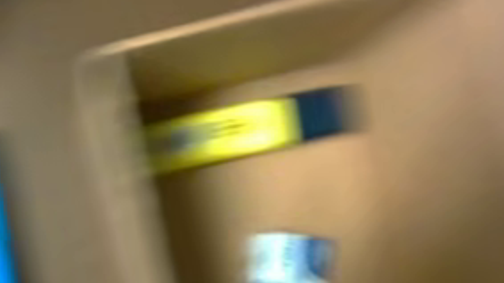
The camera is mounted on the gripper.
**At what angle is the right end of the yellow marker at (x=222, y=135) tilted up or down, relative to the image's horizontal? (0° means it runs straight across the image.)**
15 degrees up.

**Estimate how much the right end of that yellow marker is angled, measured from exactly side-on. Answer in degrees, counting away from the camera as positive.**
11

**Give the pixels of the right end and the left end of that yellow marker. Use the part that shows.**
(x=298, y=115) and (x=151, y=153)

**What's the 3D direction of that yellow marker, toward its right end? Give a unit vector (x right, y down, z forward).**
[0.95, -0.22, 0.23]

